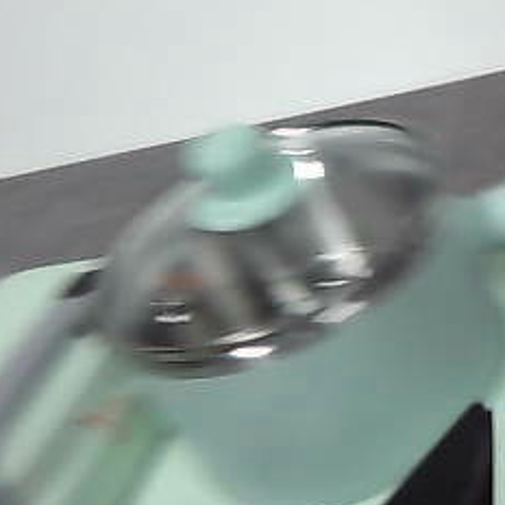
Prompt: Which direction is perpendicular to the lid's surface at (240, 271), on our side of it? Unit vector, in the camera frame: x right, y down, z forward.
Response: [-0.50, -0.68, -0.53]

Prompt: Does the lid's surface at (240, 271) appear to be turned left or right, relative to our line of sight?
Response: Left

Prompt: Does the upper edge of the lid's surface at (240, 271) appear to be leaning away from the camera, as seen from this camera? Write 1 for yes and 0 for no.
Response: 1

